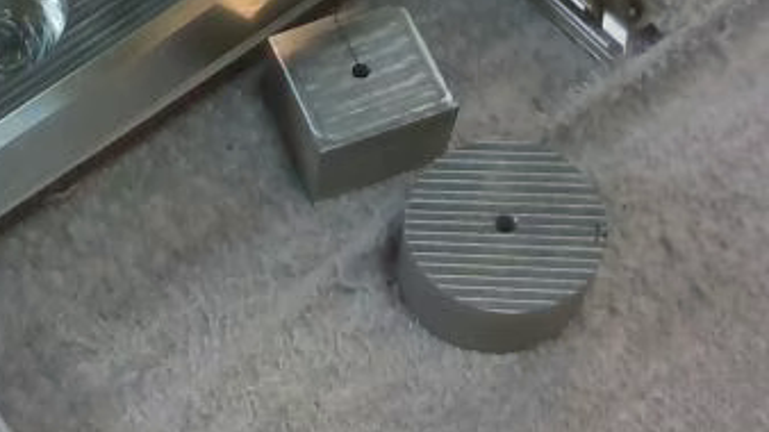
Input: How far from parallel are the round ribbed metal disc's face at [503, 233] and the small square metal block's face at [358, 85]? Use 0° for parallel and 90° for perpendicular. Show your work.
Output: Normal (right, down, forward): x=0.04, y=-0.43, z=-0.90
Other normal: x=0.06, y=-0.45, z=-0.89
Result: 2 degrees
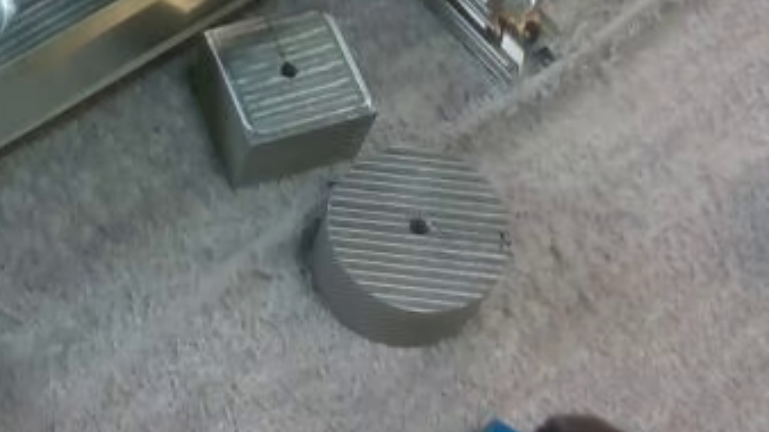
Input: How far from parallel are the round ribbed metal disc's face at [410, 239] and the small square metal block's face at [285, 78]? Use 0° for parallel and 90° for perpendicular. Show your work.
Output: Normal (right, down, forward): x=0.19, y=-0.40, z=-0.90
Other normal: x=0.21, y=-0.41, z=-0.89
Result: 1 degree
